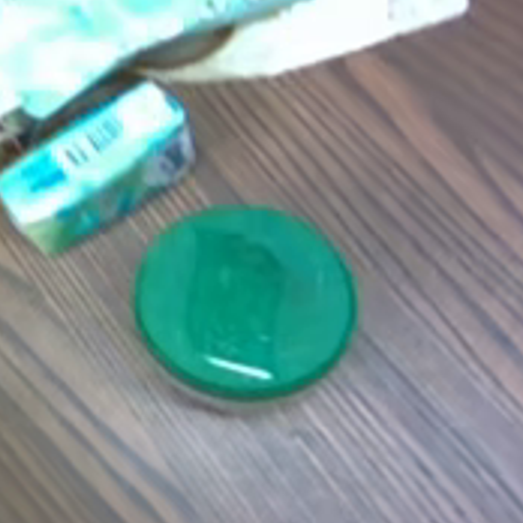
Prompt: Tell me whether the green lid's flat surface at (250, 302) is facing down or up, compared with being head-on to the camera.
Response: Up.

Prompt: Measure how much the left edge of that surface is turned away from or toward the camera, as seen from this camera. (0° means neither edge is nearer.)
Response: Toward by 3 degrees.

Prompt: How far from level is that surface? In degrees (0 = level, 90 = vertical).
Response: 2 degrees.

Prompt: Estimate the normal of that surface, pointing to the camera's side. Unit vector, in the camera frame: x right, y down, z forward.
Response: (0.05, -0.22, -0.97)

